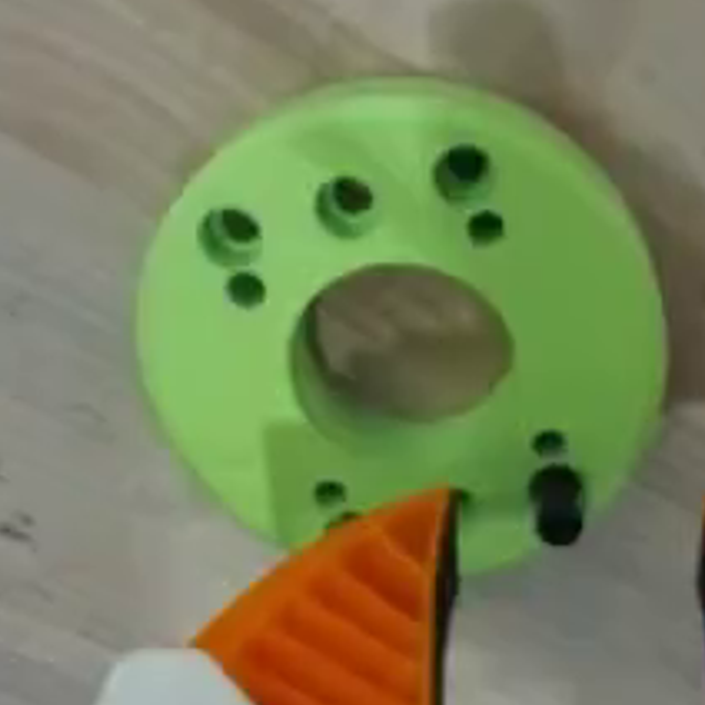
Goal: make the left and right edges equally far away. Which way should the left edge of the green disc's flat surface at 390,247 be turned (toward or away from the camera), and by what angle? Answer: Turn it toward the camera by 6 degrees.
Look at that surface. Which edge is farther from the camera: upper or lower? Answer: Lower.
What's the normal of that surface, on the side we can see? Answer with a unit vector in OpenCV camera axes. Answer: x=-0.12, y=0.40, z=-0.91
